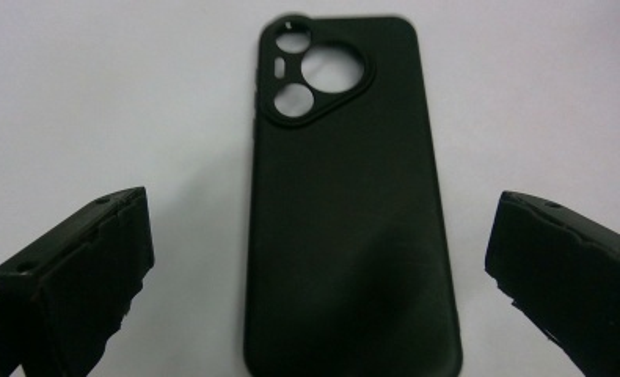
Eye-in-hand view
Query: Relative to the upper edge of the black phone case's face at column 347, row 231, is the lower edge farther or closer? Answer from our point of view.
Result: Closer
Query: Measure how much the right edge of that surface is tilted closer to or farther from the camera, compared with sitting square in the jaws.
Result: Closer by 4°
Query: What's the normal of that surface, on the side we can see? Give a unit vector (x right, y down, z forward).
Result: [-0.01, -0.33, -0.94]
